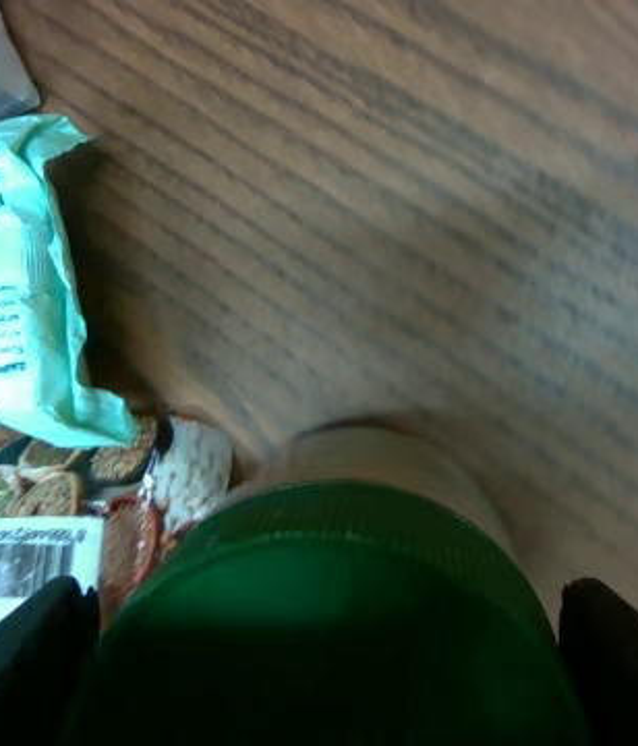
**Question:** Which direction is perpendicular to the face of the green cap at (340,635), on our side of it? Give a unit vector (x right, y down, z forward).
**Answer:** [-0.06, 0.01, -1.00]

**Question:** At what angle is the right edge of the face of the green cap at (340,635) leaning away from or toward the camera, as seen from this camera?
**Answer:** Toward by 2°

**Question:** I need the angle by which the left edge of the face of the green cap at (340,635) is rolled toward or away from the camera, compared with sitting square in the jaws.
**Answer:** Away by 1°

